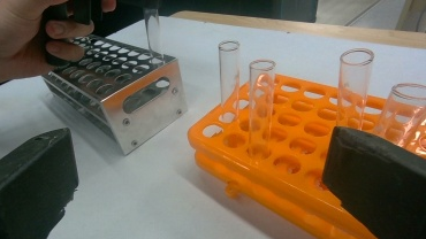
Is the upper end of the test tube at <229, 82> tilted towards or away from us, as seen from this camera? Towards.
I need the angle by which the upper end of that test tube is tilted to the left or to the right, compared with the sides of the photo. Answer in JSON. {"direction": "left", "degrees": 1}
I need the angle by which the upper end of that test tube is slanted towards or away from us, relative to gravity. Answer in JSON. {"direction": "towards", "degrees": 5}
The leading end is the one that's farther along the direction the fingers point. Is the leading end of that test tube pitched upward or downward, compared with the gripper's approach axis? Down.
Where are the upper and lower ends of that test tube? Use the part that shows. <228, 40> and <230, 122>
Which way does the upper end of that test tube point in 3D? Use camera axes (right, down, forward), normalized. x=-0.07, y=-0.73, z=-0.68
